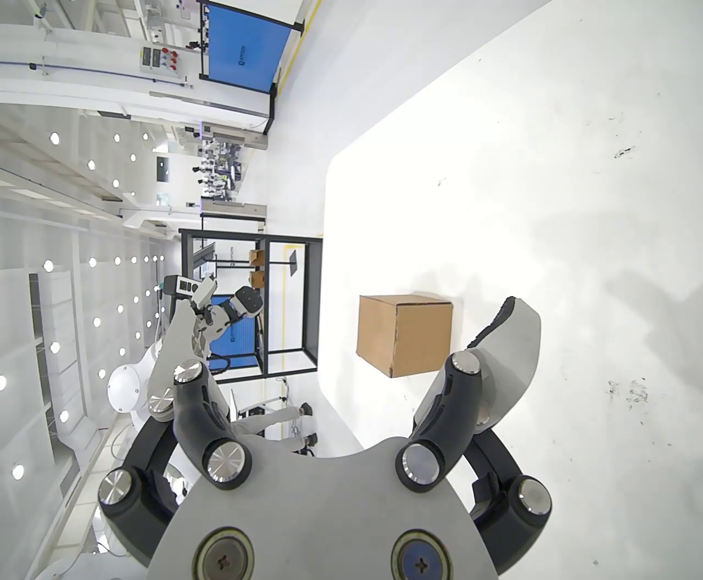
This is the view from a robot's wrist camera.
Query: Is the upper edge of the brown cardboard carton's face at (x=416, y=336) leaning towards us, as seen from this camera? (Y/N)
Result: Y
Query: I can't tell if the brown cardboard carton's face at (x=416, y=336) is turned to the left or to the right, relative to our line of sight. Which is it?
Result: To the right.
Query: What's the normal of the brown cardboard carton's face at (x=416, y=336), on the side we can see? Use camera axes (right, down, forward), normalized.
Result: (0.36, 0.12, -0.93)
